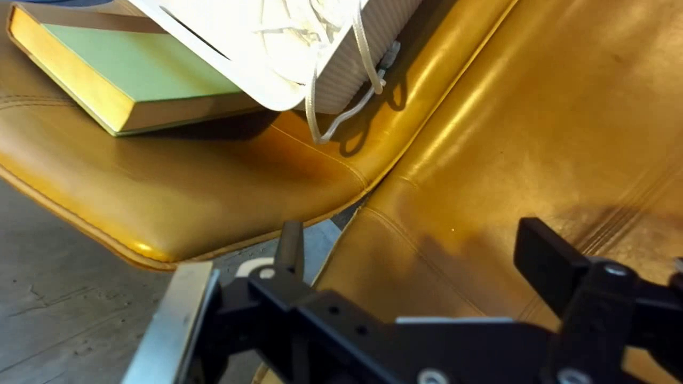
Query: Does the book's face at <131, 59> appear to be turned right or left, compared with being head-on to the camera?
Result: Right
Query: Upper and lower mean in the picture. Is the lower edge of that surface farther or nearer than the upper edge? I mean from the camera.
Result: Nearer
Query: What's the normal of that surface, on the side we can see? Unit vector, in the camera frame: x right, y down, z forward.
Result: (0.46, -0.74, -0.49)
